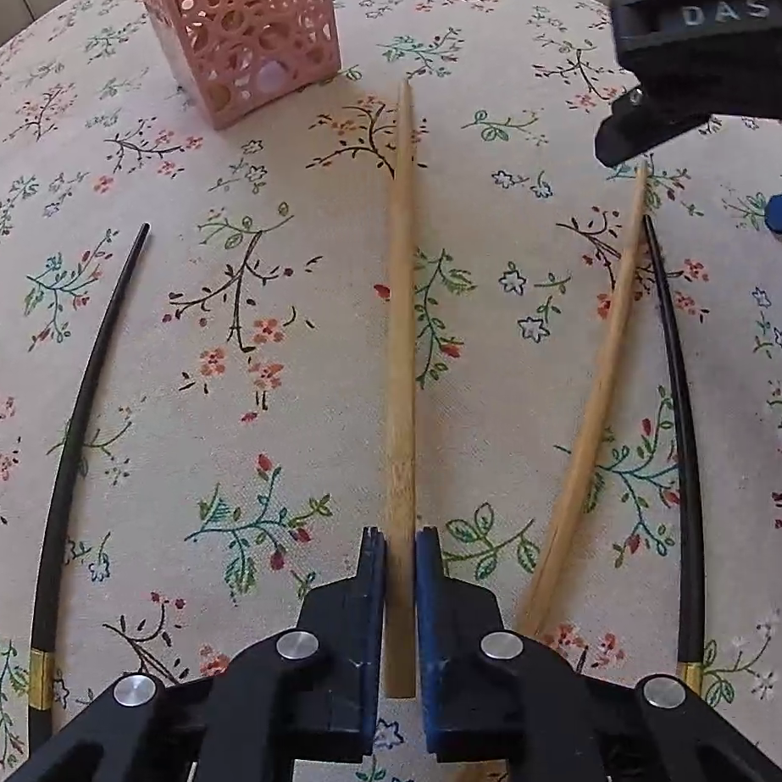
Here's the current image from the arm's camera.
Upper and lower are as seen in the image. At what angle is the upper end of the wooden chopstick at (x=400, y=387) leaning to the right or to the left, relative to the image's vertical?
to the right by 1°
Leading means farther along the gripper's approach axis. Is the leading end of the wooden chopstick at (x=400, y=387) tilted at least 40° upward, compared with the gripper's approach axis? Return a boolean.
true
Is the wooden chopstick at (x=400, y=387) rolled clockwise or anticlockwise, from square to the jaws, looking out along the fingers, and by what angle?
0°
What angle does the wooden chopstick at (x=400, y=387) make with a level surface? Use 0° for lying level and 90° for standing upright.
4°
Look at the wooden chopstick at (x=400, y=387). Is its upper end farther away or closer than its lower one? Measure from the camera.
farther away
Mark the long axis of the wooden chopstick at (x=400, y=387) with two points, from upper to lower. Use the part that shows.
(x=404, y=78) and (x=398, y=697)
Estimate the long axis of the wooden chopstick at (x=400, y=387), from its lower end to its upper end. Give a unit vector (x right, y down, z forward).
x=0.02, y=-0.89, z=0.45
